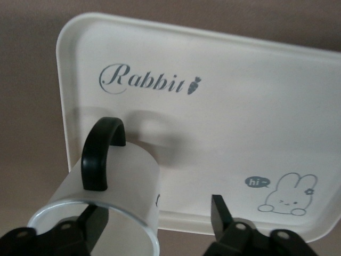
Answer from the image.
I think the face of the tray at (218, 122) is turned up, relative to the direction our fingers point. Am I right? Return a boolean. false
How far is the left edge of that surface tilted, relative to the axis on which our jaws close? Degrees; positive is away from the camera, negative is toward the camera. 2
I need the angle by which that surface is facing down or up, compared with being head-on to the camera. 26 degrees down
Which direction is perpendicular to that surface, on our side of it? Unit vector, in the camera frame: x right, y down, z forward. x=-0.03, y=0.45, z=-0.89
